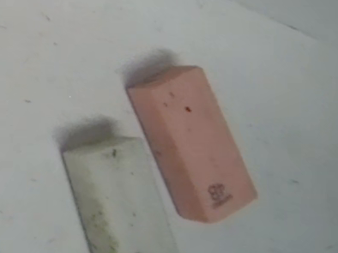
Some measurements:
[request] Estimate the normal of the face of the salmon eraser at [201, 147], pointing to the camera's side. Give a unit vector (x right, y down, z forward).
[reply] [0.80, -0.02, -0.60]
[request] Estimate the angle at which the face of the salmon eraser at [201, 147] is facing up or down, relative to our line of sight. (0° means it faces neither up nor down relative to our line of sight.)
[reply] 0 deg
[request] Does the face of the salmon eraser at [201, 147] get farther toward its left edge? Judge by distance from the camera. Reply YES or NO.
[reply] NO
